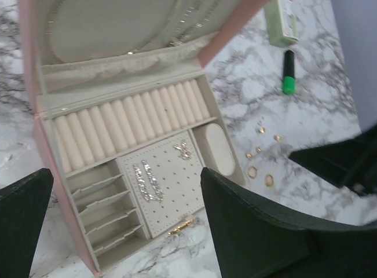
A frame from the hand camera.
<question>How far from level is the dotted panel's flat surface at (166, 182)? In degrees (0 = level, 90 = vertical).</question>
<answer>4 deg</answer>
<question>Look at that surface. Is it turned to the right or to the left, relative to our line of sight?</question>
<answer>right</answer>
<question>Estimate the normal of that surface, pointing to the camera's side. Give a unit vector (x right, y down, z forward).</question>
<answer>x=0.59, y=-0.23, z=-0.77</answer>
